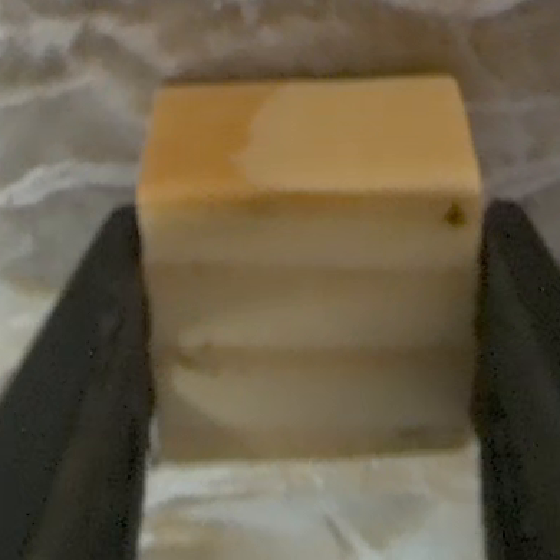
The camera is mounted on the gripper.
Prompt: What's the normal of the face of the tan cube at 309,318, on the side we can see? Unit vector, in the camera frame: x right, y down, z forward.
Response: [0.01, 0.66, -0.75]

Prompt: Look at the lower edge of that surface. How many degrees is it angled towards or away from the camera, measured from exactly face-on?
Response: 43° away from the camera

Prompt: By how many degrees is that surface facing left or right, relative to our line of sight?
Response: 2° right

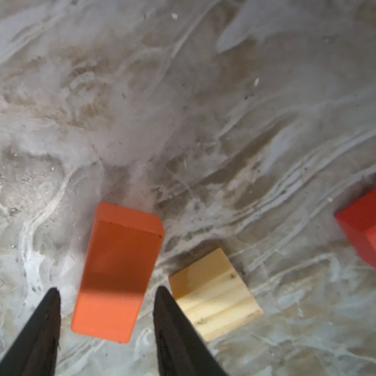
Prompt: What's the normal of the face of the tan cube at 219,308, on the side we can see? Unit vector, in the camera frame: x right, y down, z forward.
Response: [0.25, 0.36, -0.90]

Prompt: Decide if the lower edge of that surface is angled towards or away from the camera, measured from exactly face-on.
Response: Away from the camera

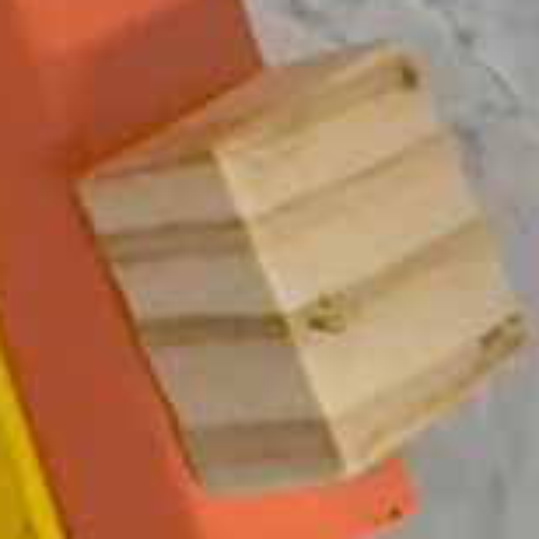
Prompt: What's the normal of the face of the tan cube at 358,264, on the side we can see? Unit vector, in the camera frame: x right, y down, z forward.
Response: [0.81, -0.17, -0.56]

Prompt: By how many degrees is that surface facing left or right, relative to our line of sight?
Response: 57° right

